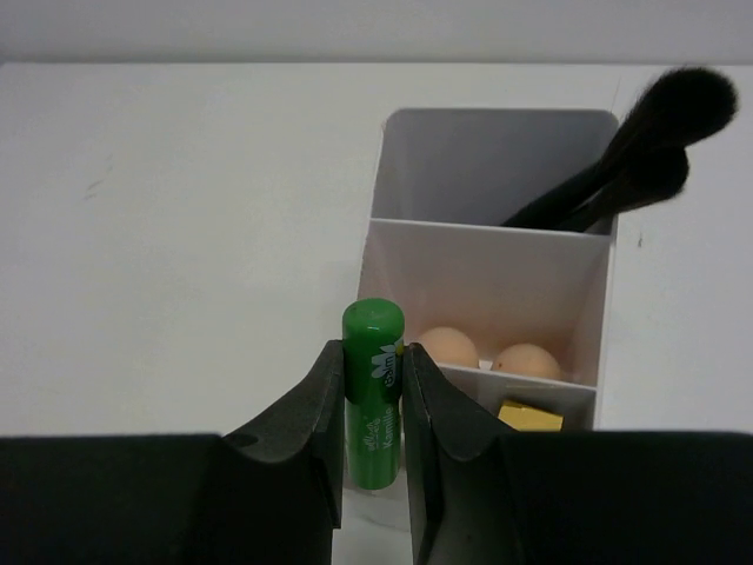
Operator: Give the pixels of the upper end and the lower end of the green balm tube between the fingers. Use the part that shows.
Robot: 370,298 and 370,489
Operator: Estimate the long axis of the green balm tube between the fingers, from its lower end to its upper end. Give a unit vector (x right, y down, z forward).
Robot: [0.01, -0.93, -0.37]
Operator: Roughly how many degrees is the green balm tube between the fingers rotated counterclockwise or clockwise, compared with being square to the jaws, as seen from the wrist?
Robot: 1° clockwise.
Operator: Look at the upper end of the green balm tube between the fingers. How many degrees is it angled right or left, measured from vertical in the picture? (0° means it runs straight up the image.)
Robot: 0°.
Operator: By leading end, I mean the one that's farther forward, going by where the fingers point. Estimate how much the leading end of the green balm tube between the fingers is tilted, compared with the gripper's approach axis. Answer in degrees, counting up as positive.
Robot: 63
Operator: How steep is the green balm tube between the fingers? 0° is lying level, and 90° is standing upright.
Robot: 57°.
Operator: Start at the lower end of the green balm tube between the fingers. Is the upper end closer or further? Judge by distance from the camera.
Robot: Closer.
